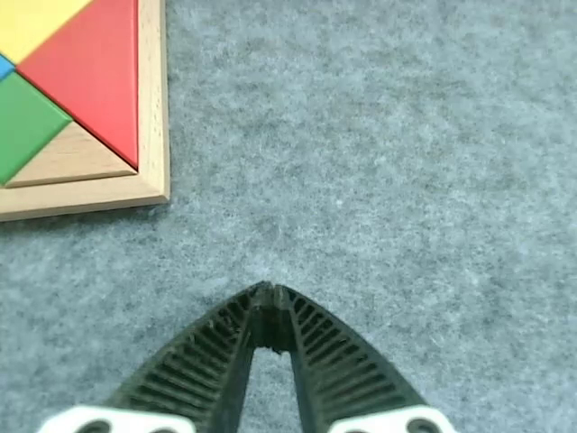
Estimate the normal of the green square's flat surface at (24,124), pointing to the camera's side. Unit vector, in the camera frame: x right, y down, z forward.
[0.00, -0.26, -0.96]
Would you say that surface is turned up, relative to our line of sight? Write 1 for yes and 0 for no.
1
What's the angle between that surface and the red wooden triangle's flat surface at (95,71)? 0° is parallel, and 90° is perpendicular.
2 degrees
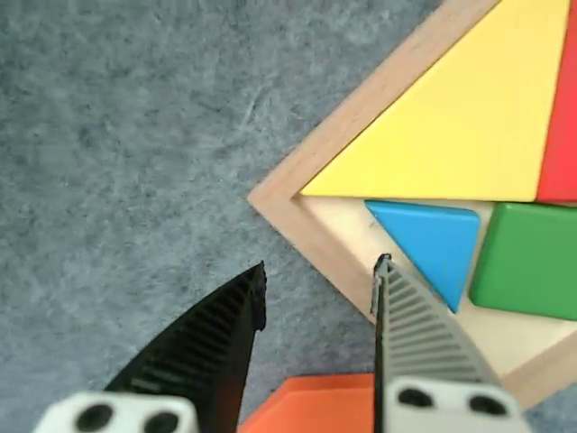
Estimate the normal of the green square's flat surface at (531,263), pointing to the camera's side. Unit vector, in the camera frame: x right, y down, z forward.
[-0.11, 0.30, -0.95]
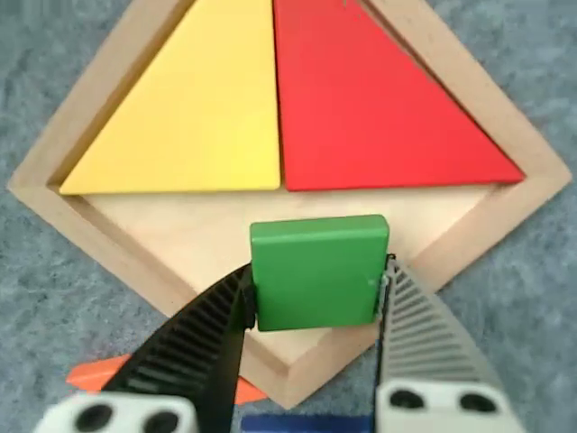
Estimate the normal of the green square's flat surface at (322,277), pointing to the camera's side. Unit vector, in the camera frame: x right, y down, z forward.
[0.00, 0.50, -0.87]
